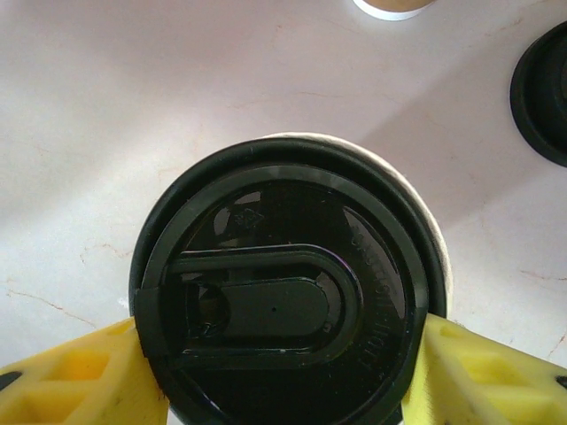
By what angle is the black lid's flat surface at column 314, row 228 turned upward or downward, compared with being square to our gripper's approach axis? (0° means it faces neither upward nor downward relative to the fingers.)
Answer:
Upward by 28°
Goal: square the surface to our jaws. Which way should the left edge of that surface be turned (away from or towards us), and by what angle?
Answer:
Turn it towards us by 1°
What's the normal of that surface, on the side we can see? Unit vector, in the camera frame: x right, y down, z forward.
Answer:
(-0.02, -0.03, -1.00)
